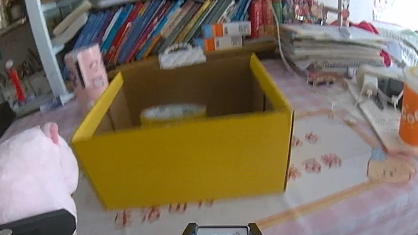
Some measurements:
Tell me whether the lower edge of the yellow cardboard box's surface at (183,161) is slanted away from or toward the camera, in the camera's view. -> away
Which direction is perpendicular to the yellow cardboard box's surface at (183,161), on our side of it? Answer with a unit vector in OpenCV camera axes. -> [0.05, 0.51, -0.86]
